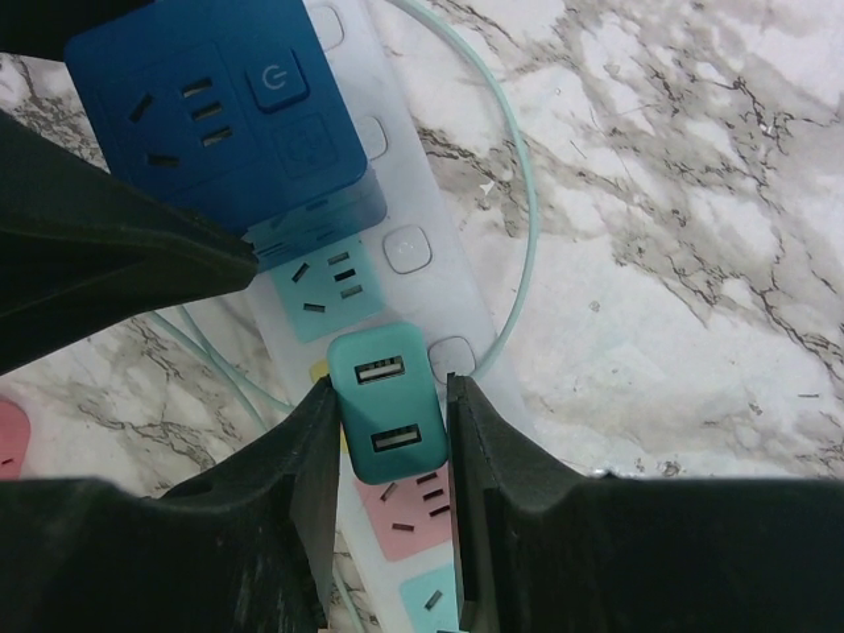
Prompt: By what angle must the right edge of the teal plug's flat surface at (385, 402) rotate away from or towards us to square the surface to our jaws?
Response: Turn it 3 degrees towards us.

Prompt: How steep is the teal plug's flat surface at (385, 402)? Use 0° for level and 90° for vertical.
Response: 4 degrees.

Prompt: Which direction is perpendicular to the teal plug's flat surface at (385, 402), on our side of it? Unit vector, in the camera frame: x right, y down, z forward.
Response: x=0.03, y=-0.05, z=-1.00

